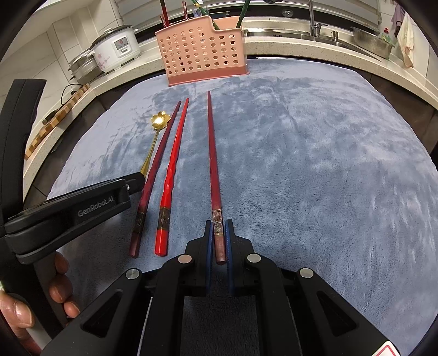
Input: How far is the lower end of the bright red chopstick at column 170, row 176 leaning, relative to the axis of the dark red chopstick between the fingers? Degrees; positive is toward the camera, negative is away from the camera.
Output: -1
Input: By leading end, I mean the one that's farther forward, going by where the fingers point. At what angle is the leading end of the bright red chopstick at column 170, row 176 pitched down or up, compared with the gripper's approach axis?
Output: Up by 39 deg
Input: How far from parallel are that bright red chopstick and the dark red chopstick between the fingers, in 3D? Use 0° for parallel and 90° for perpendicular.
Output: 2 deg
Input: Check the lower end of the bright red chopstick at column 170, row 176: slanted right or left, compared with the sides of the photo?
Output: Left
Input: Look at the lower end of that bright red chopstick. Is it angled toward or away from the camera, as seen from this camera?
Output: Toward the camera
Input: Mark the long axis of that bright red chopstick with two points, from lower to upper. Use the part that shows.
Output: column 160, row 256 and column 188, row 98
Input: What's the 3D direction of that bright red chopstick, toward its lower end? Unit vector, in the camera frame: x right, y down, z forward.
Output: (0.03, 0.79, -0.62)
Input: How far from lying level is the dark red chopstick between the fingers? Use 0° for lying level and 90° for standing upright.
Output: 1 deg
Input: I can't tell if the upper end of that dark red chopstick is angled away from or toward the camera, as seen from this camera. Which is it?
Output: Away from the camera
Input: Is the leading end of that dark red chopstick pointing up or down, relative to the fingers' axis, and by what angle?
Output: Up by 38 deg
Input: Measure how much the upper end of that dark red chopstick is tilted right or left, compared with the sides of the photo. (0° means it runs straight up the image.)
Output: Left by 4 deg
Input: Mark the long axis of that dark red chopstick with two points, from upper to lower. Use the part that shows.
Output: column 208, row 90 and column 221, row 264
